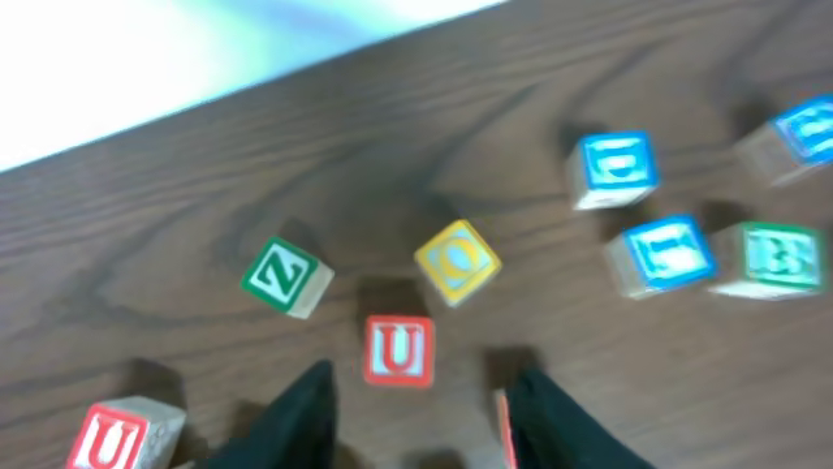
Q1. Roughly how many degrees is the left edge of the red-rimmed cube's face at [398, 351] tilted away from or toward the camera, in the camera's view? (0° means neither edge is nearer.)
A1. 6 degrees away from the camera

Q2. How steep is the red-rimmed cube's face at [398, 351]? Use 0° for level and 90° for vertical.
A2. 2 degrees

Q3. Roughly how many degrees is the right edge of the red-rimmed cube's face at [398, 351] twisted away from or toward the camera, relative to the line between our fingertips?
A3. 3 degrees toward the camera

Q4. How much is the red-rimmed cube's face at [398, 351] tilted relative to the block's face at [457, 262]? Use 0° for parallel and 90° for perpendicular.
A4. 3 degrees

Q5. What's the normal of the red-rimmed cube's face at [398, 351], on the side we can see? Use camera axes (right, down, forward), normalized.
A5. x=-0.06, y=-0.29, z=-0.95

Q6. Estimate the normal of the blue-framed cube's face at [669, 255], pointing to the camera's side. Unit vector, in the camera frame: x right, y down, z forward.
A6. x=-0.16, y=-0.24, z=-0.96

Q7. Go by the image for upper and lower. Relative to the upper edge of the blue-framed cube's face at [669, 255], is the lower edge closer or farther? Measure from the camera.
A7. closer

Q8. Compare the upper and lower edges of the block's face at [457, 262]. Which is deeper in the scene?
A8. the upper edge

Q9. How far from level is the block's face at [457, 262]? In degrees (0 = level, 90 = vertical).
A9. 1 degree

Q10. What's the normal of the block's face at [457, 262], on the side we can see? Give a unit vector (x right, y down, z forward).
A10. x=-0.08, y=-0.25, z=-0.96

